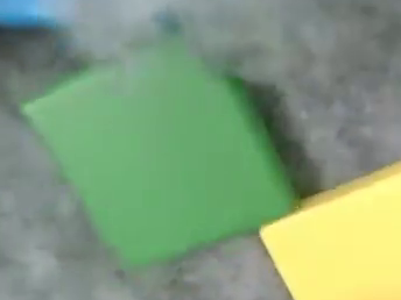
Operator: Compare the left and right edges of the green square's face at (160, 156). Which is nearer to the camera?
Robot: right
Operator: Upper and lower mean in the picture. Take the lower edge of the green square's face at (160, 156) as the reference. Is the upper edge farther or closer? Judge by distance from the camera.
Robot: closer
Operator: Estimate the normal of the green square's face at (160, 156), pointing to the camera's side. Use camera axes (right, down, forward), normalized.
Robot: (-0.21, 0.20, -0.96)
